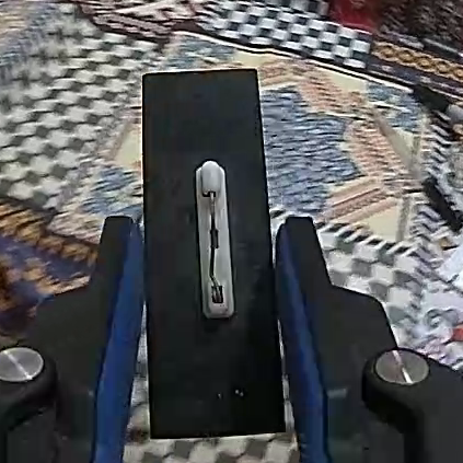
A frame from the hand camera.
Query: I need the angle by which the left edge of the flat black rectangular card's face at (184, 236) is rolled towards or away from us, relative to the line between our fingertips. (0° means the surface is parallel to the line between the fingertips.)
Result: Away by 4°.
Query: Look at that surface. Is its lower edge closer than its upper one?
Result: Yes.
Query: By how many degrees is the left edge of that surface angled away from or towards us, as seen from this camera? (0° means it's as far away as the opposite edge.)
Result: Away by 5°.
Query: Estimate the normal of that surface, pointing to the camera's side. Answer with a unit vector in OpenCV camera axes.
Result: x=-0.03, y=-0.30, z=-0.95
